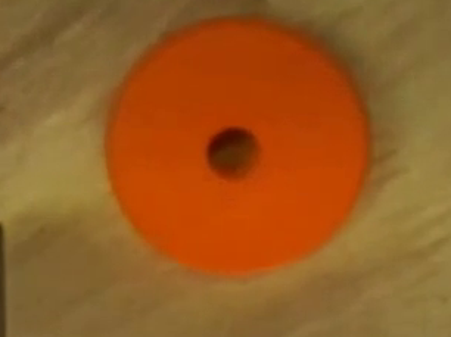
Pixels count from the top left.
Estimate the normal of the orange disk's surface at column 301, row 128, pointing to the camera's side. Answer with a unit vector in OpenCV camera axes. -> x=0.05, y=0.25, z=-0.97
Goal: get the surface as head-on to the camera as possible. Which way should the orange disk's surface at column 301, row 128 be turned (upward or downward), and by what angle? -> Turn it up by 12°
